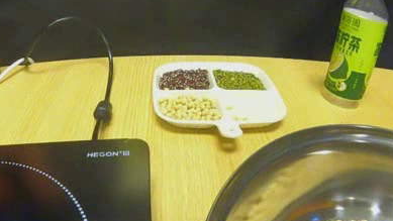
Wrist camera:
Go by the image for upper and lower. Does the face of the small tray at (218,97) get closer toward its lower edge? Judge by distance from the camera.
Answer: Yep
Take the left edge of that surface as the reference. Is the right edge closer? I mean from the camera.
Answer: Nope
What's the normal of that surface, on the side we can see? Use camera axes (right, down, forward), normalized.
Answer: x=0.09, y=-0.83, z=-0.56
